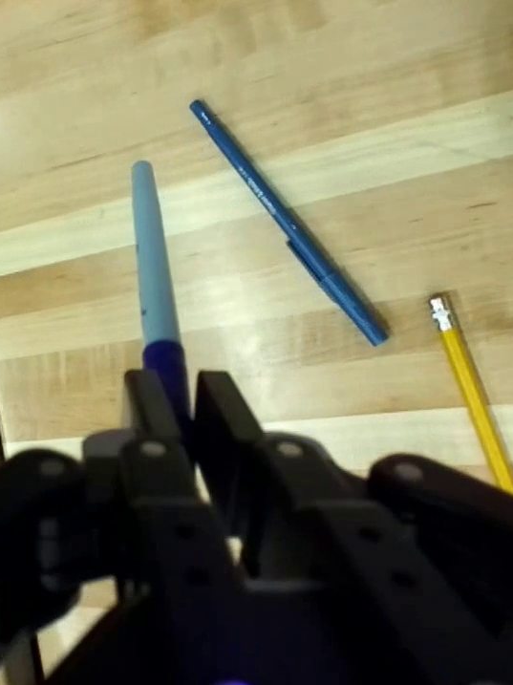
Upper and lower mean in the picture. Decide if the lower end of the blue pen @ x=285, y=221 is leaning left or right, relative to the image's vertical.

right

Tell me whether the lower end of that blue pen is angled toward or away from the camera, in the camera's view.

toward

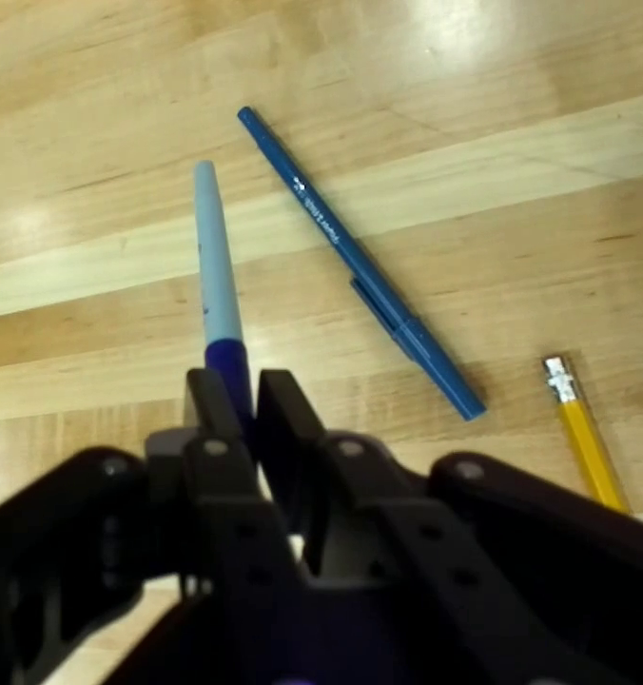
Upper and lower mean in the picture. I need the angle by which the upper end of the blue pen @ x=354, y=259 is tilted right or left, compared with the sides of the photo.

37 degrees left

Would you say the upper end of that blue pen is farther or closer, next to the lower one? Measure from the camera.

farther

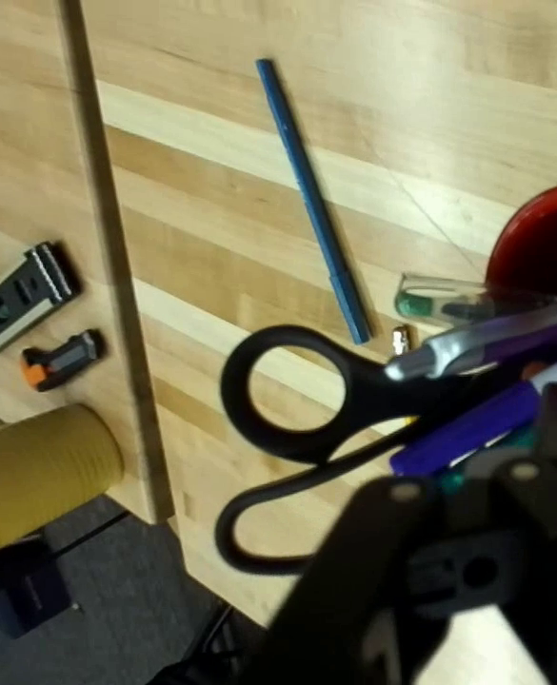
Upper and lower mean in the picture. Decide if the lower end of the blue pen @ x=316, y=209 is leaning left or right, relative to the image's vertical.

right

